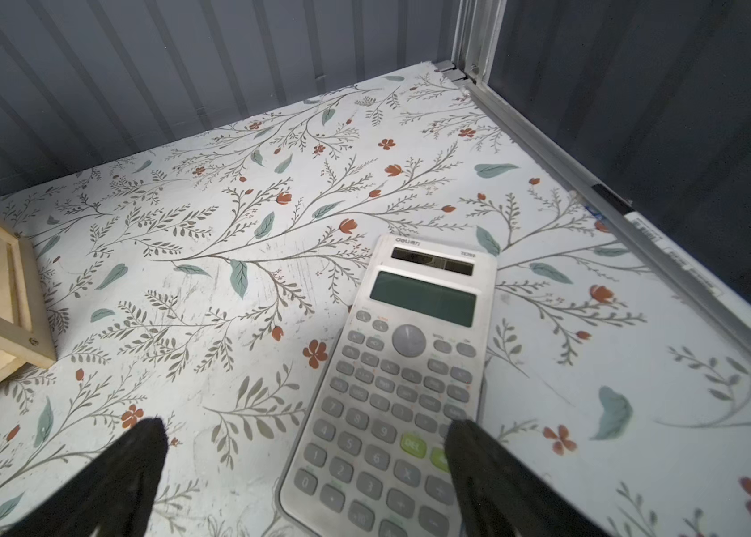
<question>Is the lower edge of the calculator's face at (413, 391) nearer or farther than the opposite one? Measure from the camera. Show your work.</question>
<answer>Normal (right, down, forward): x=0.04, y=-0.59, z=-0.81
Result: nearer</answer>
